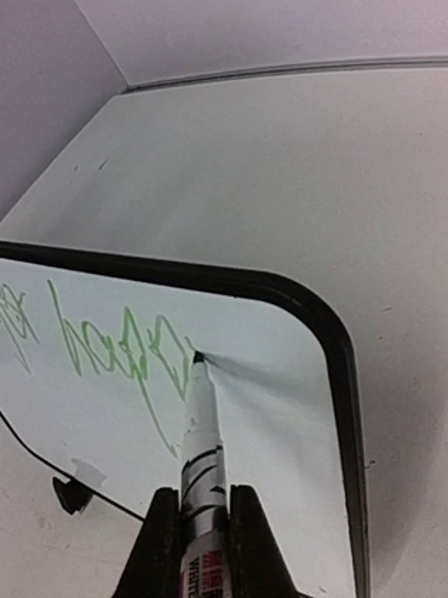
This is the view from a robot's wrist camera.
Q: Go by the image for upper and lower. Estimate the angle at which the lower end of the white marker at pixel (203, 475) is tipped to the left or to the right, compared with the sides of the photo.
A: Right by 1 degree
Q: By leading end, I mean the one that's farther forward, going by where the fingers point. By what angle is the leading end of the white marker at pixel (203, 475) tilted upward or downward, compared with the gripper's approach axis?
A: Down by 10 degrees
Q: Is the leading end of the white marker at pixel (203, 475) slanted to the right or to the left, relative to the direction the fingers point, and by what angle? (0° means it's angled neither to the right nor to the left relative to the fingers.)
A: Left by 1 degree
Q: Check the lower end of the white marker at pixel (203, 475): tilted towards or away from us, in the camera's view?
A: Towards
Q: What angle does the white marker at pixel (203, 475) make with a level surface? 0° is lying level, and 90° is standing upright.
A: 26 degrees
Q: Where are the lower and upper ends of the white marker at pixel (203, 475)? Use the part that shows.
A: (205, 597) and (202, 353)
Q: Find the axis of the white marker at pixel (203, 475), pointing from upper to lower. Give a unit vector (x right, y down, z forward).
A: (0.04, 0.37, -0.93)
